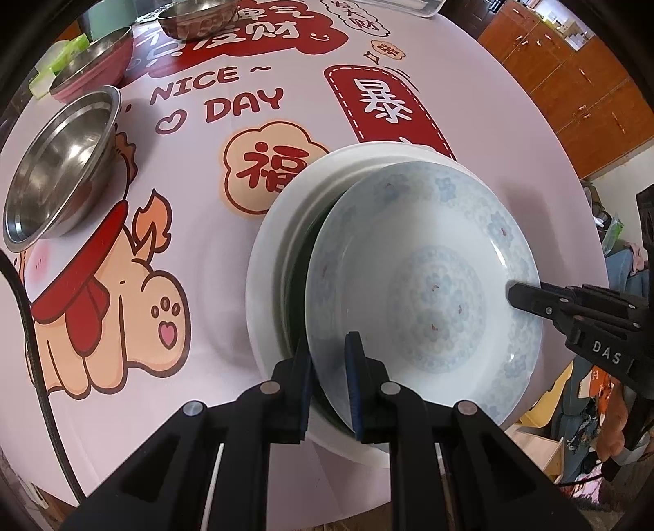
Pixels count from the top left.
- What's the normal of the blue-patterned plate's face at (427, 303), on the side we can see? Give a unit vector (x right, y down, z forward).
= x=0.22, y=-0.18, z=-0.96
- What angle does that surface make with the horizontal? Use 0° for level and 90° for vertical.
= 4 deg
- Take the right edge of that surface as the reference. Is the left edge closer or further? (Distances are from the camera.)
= closer
